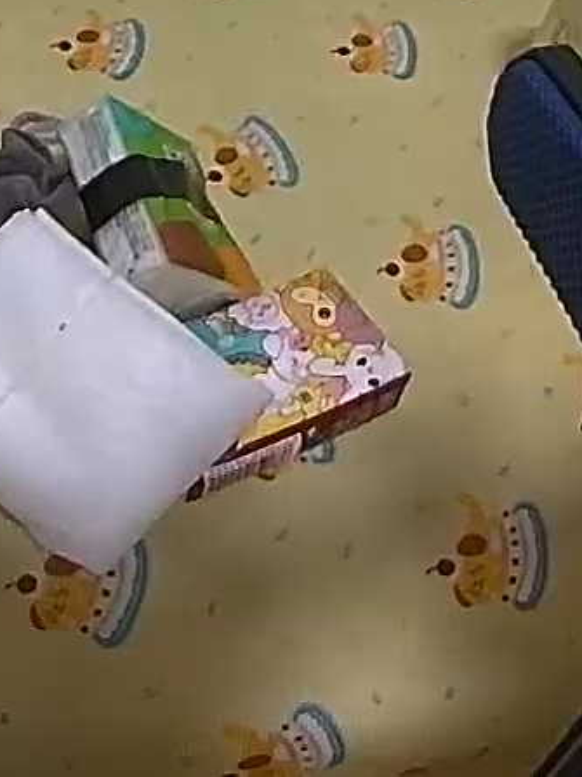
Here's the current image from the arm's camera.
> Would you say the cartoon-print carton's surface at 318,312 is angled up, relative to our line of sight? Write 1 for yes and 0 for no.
1
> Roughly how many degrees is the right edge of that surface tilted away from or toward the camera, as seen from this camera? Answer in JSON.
{"direction": "away", "degrees": 12}
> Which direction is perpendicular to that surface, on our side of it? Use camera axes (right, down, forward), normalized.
x=0.17, y=-0.47, z=-0.87
